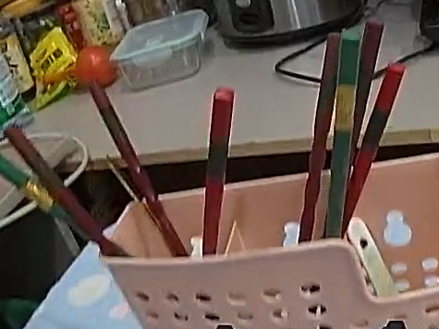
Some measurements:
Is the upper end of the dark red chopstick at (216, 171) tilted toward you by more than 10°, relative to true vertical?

Yep.

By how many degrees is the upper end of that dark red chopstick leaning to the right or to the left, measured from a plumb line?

19° right.

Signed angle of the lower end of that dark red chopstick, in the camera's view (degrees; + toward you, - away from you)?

-42

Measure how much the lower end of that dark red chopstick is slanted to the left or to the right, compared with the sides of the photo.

5° left.

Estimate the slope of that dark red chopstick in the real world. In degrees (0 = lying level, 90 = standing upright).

65°.

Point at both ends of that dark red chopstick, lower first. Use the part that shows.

(209, 255) and (224, 87)

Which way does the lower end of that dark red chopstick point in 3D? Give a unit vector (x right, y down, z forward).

[-0.07, 0.76, 0.65]

